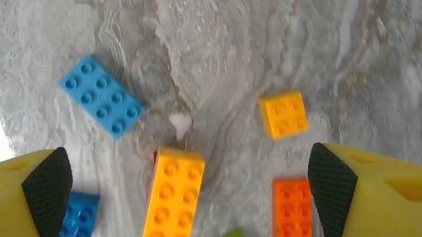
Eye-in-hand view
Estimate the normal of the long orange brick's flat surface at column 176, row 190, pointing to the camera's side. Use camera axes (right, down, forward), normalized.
[0.21, 0.19, -0.96]
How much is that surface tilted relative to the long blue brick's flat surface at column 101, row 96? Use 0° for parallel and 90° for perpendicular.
1°.
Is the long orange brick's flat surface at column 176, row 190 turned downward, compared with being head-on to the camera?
Yes.
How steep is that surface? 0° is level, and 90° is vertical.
2°.
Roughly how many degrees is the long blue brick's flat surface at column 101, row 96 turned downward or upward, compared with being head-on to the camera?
8° down.
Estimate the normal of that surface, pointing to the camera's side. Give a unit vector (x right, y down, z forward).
[0.22, 0.20, -0.96]
